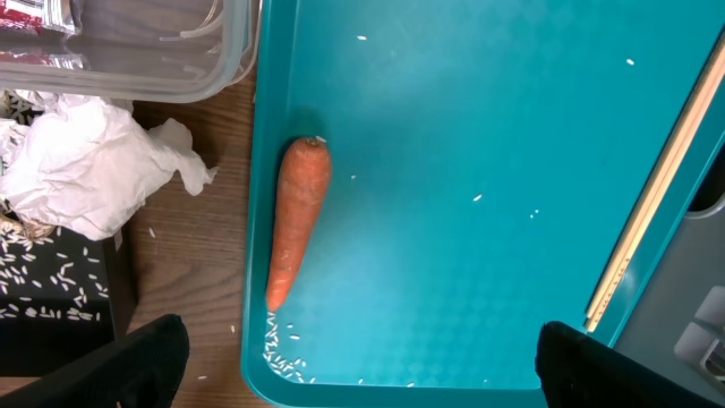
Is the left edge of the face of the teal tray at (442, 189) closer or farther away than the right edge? closer
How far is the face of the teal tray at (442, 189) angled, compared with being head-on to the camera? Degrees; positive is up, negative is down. -22
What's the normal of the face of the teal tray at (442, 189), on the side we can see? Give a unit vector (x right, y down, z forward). [0.10, 0.39, -0.92]
